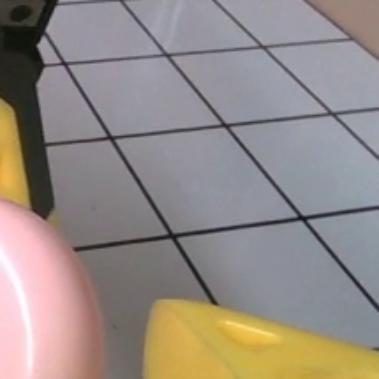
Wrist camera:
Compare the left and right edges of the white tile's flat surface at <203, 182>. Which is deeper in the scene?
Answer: right
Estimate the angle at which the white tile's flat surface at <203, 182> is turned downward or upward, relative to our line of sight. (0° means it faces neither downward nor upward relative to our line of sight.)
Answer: up by 48°
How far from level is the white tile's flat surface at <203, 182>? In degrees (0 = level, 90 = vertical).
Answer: 0°
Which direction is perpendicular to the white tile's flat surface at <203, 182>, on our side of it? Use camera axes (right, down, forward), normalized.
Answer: [0.29, -0.70, -0.65]
